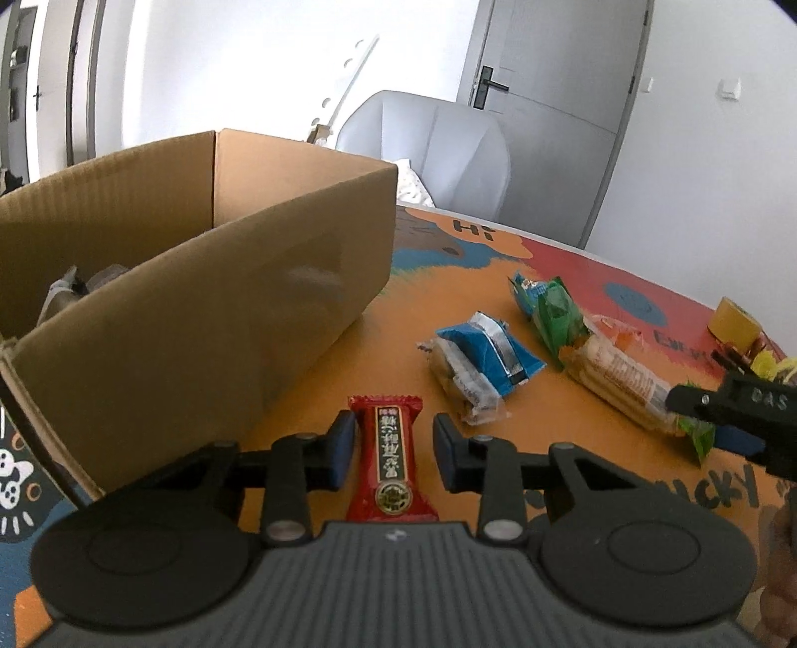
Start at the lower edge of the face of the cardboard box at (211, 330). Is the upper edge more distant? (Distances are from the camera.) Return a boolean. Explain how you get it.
Normal (right, down, forward): (0.93, 0.27, -0.26)
Result: False
